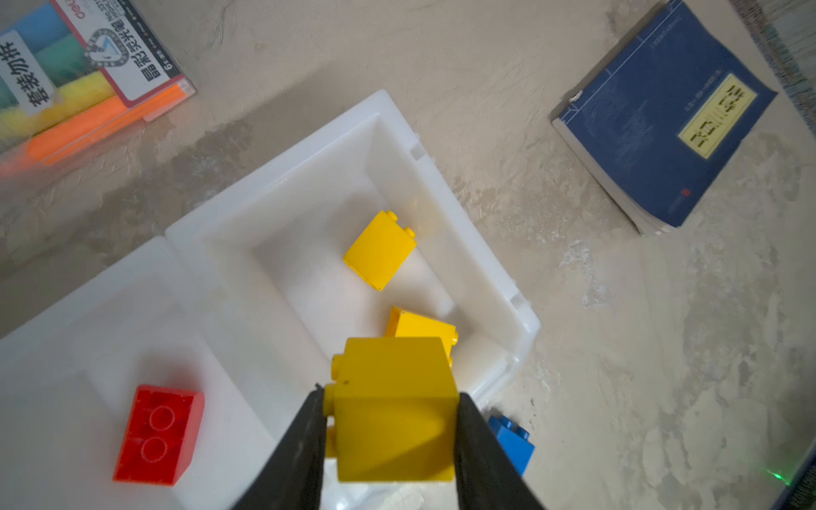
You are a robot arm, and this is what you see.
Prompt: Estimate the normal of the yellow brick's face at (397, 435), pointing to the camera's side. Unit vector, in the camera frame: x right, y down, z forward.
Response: [0.02, 0.14, -0.99]

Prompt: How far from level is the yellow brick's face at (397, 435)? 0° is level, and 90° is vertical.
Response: 16°.

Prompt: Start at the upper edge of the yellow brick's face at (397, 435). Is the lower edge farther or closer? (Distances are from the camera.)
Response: Farther.

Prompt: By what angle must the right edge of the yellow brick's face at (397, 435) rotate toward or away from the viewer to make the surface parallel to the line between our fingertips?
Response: Turn it away from the viewer by 3°.

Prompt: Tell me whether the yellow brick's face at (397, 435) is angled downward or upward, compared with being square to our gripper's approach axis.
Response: Up.

